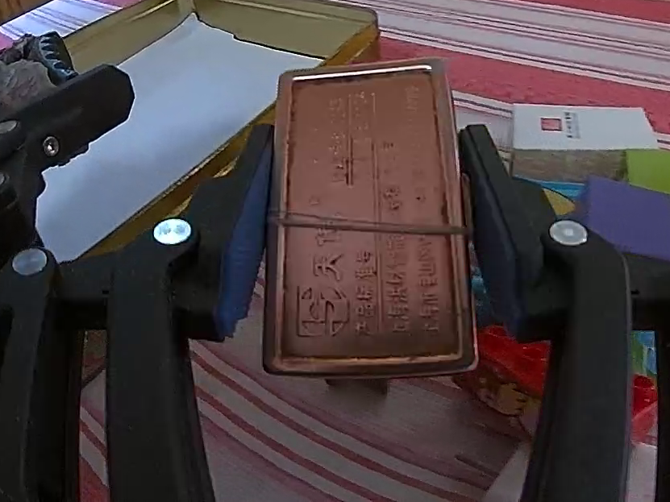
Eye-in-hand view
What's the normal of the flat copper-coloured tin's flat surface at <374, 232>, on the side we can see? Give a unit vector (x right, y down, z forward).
(-0.18, -0.27, -0.95)
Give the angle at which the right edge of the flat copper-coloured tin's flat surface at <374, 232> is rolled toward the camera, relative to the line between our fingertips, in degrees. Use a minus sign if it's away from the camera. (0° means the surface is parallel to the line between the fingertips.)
7
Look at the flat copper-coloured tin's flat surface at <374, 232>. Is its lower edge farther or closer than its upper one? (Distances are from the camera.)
closer
